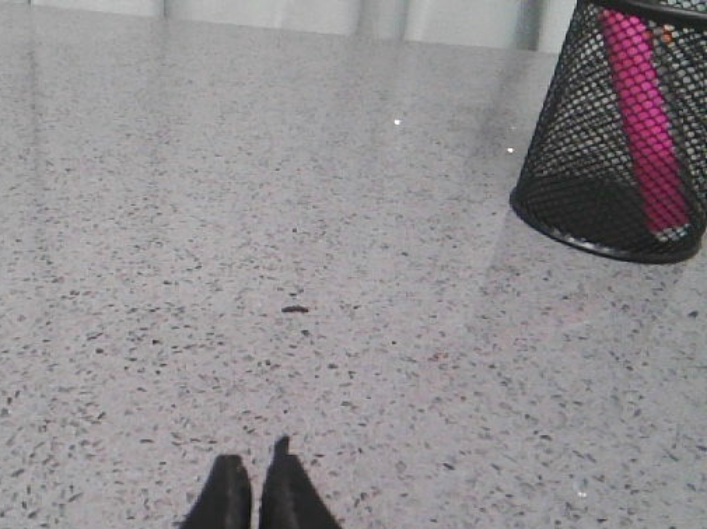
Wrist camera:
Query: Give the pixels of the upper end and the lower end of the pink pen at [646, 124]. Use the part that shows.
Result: [621, 4] and [670, 240]
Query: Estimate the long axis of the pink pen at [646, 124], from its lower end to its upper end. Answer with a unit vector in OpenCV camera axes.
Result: (-0.32, -0.91, -0.27)
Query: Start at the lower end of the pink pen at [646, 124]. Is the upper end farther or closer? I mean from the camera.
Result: closer
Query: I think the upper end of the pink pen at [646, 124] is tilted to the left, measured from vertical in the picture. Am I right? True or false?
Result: true
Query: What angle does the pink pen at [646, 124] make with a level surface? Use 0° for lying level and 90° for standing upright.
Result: 59 degrees
